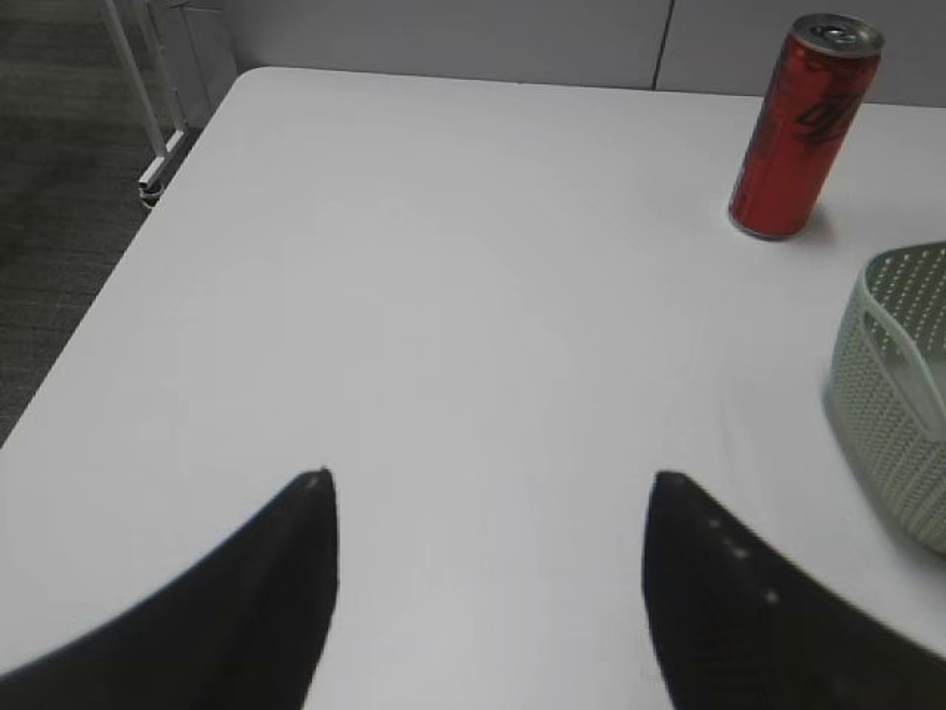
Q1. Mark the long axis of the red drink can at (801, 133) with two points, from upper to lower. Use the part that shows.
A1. (847, 17) and (759, 237)

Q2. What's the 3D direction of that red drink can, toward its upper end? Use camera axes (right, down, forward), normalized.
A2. [-0.01, -0.61, -0.79]

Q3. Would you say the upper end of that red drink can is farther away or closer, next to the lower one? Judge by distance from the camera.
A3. Closer.

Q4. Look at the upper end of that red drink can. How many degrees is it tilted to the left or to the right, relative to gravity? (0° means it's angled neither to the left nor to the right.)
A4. 0°.

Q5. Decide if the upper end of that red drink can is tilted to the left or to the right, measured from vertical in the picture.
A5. Right.

